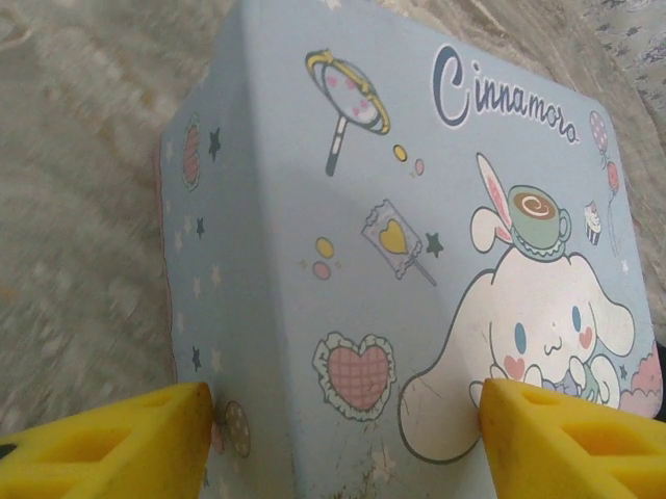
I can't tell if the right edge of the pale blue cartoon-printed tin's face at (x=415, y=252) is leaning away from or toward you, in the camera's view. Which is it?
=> away
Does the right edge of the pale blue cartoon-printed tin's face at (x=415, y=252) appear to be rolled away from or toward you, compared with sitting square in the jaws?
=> away
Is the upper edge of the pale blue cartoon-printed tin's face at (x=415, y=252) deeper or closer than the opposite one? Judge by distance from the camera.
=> deeper
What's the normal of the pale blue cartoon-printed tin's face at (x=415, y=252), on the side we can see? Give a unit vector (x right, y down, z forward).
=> (0.55, -0.15, -0.82)
